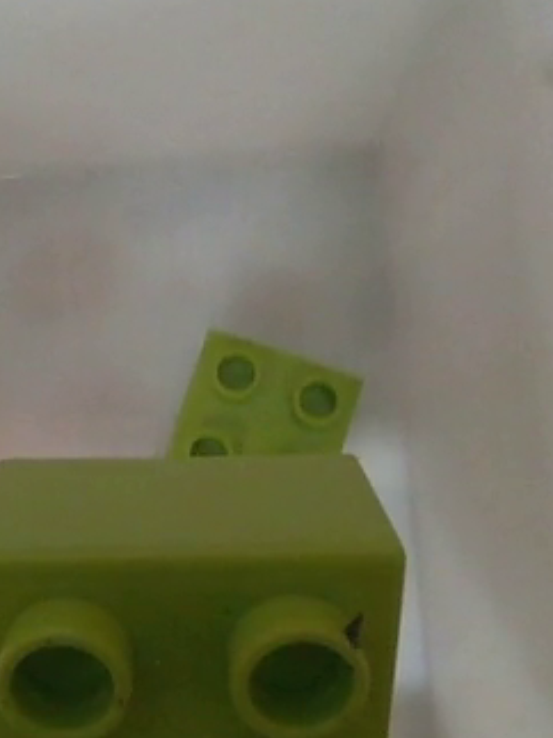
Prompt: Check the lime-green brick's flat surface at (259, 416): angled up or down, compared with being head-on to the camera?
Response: Up.

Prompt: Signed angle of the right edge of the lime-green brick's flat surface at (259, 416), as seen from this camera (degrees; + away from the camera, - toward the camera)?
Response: 3

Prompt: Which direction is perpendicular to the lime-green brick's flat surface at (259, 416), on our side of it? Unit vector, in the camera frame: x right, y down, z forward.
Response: (0.08, -0.24, -0.97)

